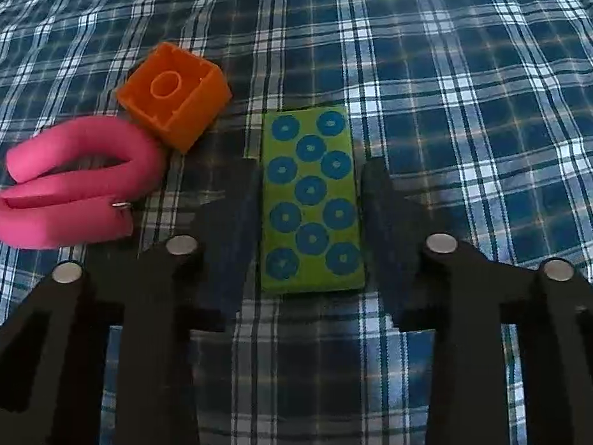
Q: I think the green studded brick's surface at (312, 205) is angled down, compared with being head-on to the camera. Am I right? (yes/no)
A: No.
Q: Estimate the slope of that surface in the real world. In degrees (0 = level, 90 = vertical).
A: 4 degrees.
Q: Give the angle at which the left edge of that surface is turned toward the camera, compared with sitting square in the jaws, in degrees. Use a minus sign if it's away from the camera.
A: -5
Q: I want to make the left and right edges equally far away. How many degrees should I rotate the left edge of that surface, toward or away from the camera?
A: Turn it toward the camera by 6 degrees.
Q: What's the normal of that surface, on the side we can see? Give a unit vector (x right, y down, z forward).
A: (-0.13, -0.24, -0.96)
